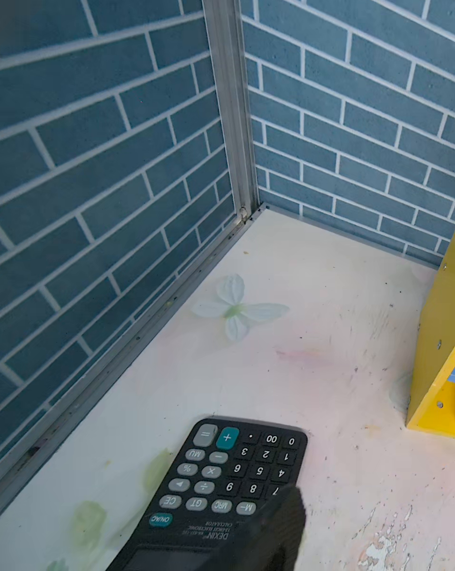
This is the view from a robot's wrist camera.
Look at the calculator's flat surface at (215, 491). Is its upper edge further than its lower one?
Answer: yes
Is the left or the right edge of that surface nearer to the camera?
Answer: right
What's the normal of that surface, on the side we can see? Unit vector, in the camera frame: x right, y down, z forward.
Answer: x=-0.07, y=-0.76, z=-0.65
